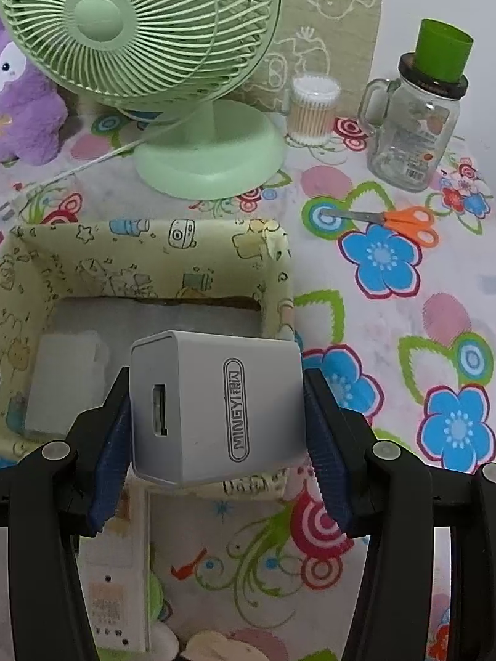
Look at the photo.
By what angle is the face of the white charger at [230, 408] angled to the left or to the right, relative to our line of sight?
to the right by 34°
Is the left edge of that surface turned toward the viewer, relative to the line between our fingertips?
yes
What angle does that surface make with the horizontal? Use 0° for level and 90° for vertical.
35°
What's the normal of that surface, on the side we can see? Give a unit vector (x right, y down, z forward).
x=0.59, y=-0.28, z=-0.76
